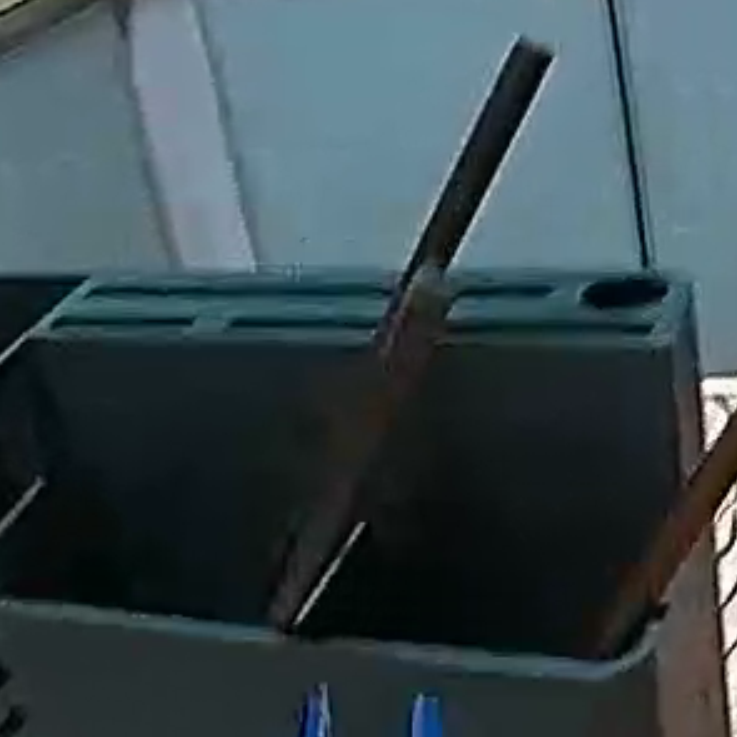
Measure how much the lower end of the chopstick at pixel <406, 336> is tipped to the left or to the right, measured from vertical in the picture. left by 23°
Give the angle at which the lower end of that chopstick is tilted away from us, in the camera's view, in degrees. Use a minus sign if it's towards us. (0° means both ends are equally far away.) 27
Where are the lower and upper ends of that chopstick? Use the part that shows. <282, 633> and <529, 38>
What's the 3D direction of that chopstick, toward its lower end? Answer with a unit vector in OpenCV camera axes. x=-0.33, y=0.82, z=0.47
